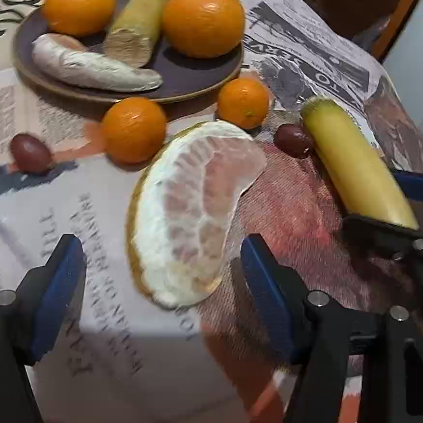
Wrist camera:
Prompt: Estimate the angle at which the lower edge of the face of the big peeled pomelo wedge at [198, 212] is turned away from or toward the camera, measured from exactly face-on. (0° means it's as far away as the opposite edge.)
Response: 21° toward.

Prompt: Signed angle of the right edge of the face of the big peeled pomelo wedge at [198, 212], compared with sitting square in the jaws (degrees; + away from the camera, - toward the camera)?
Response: 25

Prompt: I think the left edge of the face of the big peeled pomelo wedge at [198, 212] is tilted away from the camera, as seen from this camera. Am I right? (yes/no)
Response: No.

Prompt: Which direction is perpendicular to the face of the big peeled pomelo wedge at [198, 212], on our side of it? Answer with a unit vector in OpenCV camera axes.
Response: (0.56, -0.31, -0.77)

